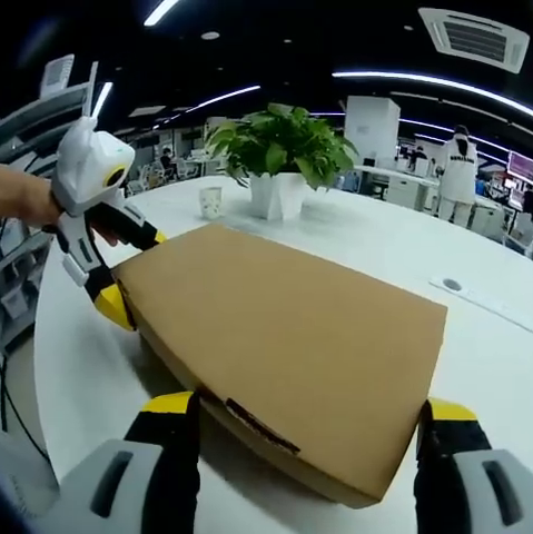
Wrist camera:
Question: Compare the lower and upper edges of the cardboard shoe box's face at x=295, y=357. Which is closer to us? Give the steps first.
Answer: Normal (right, down, forward): [-0.02, -0.87, -0.49]
Result: Lower

